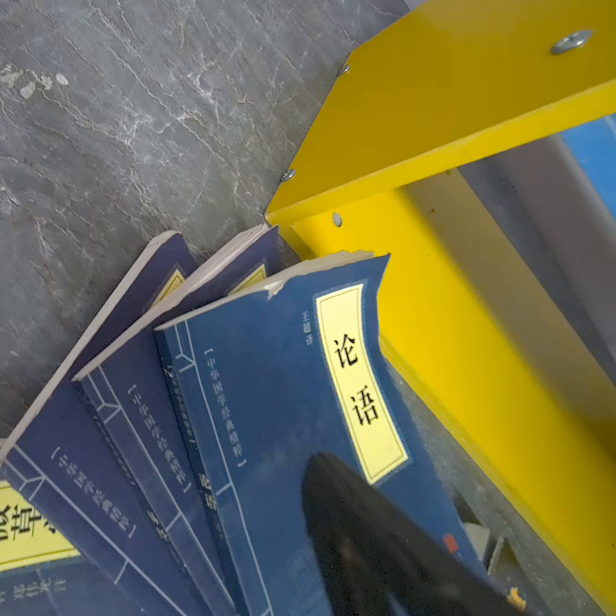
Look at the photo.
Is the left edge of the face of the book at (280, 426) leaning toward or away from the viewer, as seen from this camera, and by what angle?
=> toward by 47°
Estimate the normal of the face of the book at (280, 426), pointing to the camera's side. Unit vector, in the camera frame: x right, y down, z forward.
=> (0.77, -0.07, -0.63)
